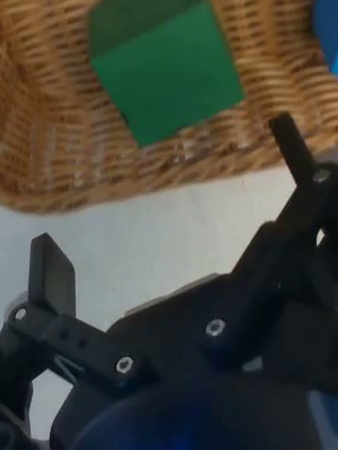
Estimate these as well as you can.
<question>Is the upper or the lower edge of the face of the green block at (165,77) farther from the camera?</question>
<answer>the lower edge</answer>
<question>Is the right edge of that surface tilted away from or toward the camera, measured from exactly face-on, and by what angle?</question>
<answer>5 deg away from the camera</answer>
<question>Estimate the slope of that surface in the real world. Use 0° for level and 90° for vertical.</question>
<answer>5 deg</answer>
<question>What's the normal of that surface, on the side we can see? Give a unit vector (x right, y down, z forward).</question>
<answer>x=0.07, y=0.70, z=-0.71</answer>
